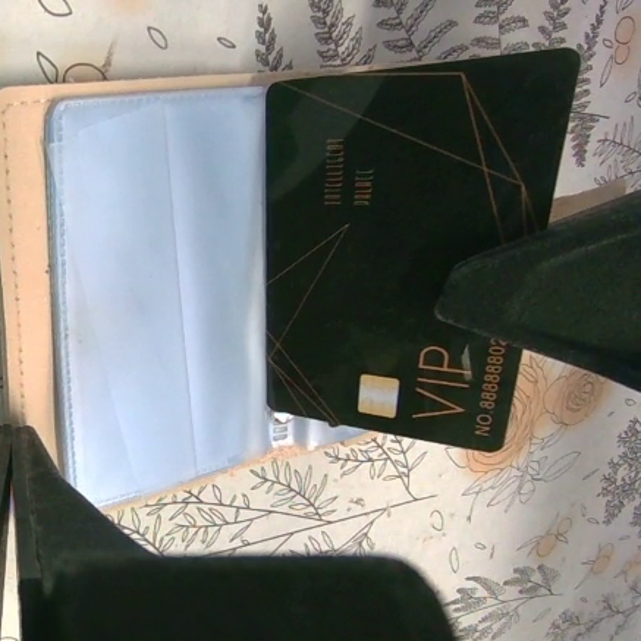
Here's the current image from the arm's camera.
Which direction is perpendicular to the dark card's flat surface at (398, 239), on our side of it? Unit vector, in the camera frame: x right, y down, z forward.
[-0.29, 0.27, -0.92]

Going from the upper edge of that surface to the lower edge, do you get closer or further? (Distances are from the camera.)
Further.

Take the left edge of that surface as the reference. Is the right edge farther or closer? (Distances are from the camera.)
Closer.

